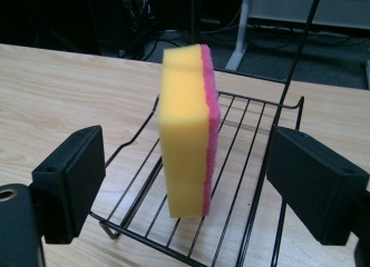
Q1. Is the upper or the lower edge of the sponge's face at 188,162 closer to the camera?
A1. The upper edge.

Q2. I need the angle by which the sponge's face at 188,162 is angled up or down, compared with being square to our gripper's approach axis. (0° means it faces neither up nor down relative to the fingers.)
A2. 29 deg down.

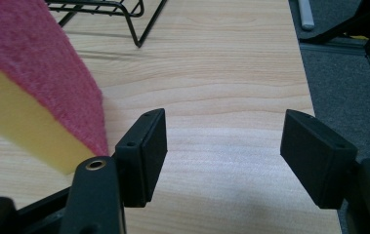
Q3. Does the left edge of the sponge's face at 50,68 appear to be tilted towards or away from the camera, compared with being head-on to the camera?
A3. Towards the camera.

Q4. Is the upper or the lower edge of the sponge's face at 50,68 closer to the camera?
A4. The lower edge.

